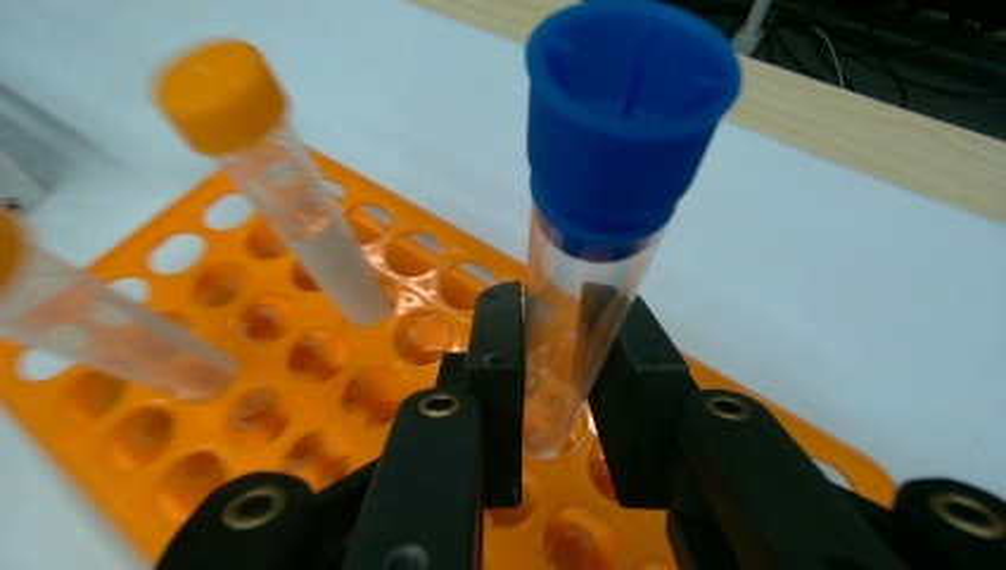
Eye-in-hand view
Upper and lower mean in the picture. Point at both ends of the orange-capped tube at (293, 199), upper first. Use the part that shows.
(188, 53) and (381, 319)
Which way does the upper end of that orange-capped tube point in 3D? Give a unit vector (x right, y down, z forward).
x=-0.12, y=-0.50, z=-0.86
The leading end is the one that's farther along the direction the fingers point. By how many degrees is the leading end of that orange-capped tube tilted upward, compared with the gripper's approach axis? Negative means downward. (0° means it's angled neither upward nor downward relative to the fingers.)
-47
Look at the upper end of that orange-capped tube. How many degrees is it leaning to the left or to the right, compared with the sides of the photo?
36 degrees to the left
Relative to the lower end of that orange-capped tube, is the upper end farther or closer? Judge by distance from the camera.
closer
